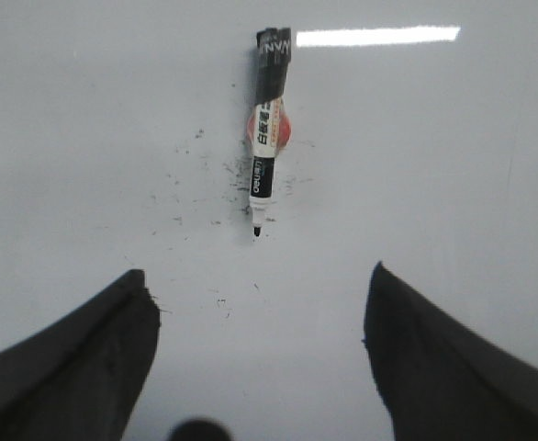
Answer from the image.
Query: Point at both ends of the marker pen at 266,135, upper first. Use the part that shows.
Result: 277,26 and 255,235
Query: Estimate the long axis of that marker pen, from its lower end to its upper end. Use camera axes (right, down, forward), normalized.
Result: (0.11, -0.88, -0.47)
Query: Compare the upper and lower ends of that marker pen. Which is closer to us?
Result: The upper end
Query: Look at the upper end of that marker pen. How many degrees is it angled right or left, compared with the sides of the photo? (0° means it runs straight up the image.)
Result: Right by 6°
